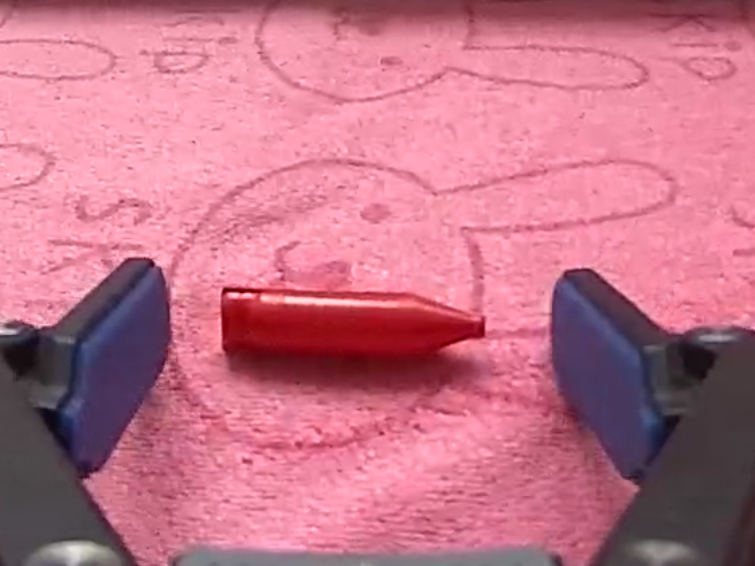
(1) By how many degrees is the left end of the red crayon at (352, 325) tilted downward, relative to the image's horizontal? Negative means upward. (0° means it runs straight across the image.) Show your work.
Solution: Ends: left (221, 319); right (484, 328)
Result: -2
